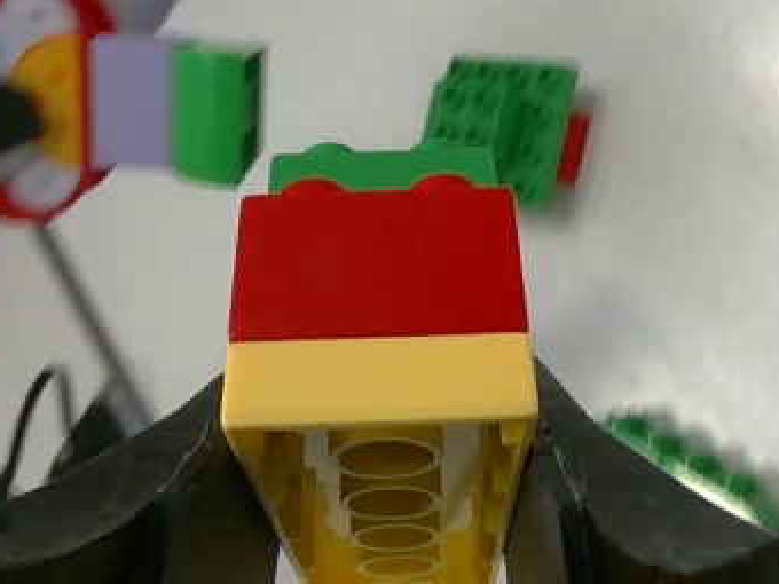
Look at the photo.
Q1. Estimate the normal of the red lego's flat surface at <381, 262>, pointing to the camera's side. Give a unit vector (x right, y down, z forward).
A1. (-0.04, -0.54, -0.84)

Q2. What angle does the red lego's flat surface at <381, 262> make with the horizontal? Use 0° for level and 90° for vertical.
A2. 43 deg.

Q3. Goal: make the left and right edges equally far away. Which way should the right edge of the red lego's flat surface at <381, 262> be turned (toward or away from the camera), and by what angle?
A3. Turn it 3 deg away from the camera.

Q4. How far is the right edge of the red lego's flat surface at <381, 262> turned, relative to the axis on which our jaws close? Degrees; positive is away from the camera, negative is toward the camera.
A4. 0

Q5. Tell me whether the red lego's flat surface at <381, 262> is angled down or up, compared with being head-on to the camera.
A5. Up.

